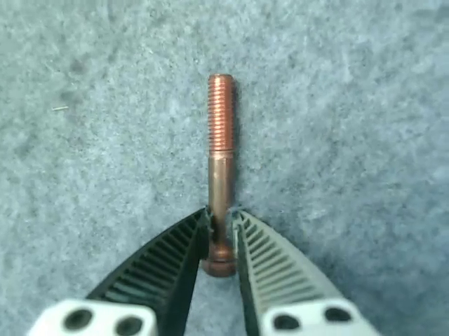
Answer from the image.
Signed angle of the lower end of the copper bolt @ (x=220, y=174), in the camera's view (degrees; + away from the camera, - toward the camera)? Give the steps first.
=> Ends: lower (x=219, y=276); upper (x=221, y=74)
Axis, upper to lower (right, down, forward): x=-0.01, y=0.99, z=0.11
Result: 9
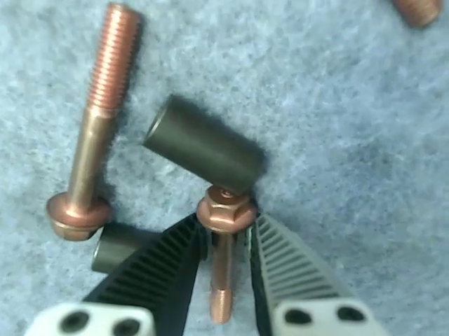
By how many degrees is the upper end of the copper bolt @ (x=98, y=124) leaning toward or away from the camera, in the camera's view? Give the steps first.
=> Ends: upper (x=126, y=6); lower (x=69, y=240)
Axis, lower to upper (right, down, forward): x=0.37, y=-0.85, z=-0.37
Result: 25° toward
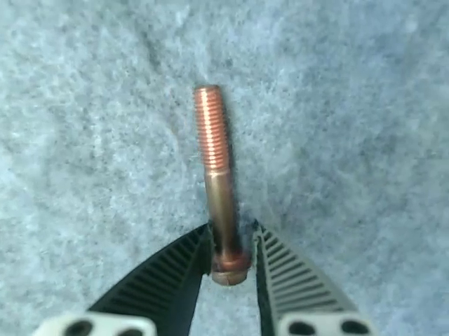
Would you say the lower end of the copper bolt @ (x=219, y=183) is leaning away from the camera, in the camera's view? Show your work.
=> Ends: lower (x=233, y=284); upper (x=205, y=86)
Axis, upper to lower (right, down, forward): x=0.12, y=0.94, z=0.31
Result: yes
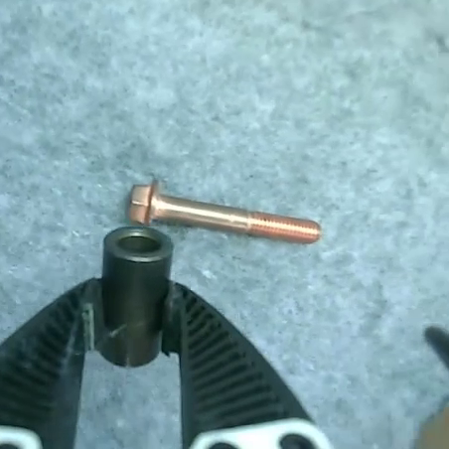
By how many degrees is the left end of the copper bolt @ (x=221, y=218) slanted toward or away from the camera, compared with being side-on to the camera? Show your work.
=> Ends: left (x=129, y=202); right (x=320, y=235)
Axis, right to left (right, down, forward): x=-0.95, y=-0.16, z=-0.27
Result: 16° toward
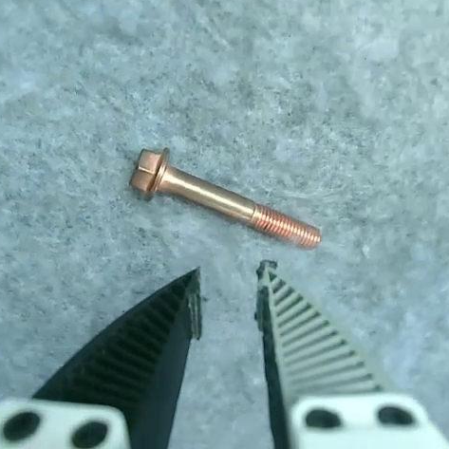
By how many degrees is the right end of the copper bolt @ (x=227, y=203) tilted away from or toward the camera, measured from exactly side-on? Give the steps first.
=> Ends: right (x=319, y=242); left (x=136, y=164)
Axis, left to right (right, down, forward): x=0.88, y=0.36, z=0.30
Result: 17° away
